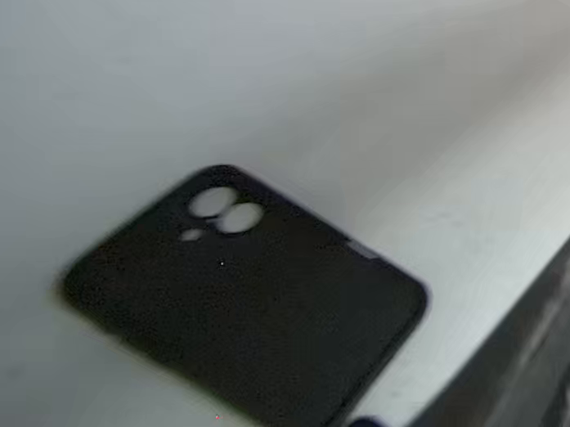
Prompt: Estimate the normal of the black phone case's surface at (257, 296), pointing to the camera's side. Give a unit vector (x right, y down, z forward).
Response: x=-0.08, y=-0.55, z=-0.83

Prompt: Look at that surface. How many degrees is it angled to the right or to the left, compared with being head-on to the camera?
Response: 7° to the left

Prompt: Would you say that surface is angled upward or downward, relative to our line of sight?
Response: upward

